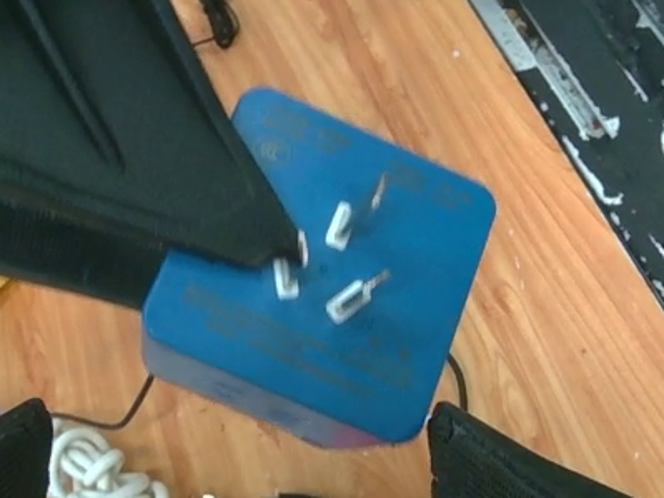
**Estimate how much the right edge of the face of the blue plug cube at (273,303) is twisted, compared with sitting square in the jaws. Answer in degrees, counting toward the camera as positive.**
-4

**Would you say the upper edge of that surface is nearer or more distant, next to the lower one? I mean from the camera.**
More distant.

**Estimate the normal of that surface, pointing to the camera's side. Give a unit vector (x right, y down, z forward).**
[0.19, -0.26, -0.95]

